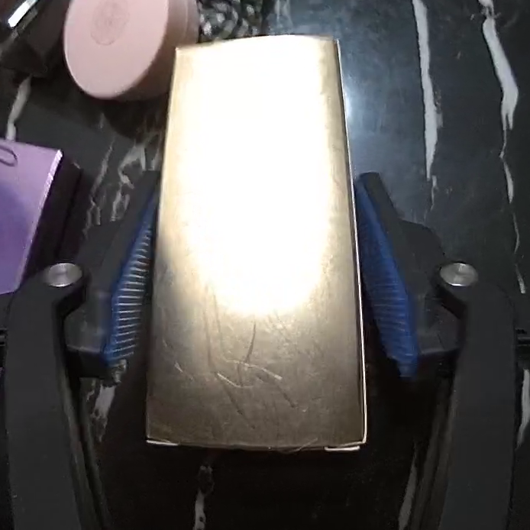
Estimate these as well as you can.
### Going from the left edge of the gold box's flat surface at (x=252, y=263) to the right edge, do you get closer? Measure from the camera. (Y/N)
Y

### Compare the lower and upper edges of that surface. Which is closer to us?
Lower

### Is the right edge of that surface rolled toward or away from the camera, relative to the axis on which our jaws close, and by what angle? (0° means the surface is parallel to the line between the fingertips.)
8 degrees toward

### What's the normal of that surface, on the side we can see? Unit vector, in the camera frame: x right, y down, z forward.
x=-0.12, y=-0.16, z=-0.98

